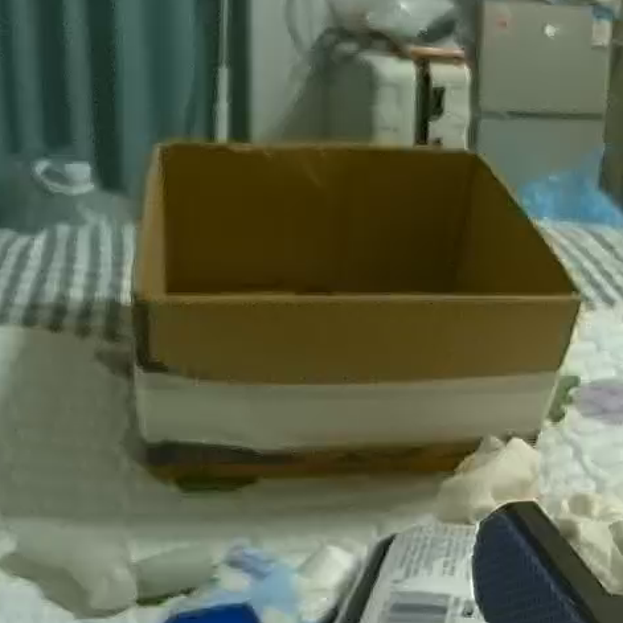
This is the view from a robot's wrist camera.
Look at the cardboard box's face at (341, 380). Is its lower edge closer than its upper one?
no
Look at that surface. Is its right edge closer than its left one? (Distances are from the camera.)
no
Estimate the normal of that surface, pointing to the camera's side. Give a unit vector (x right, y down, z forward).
x=0.16, y=0.54, z=-0.82
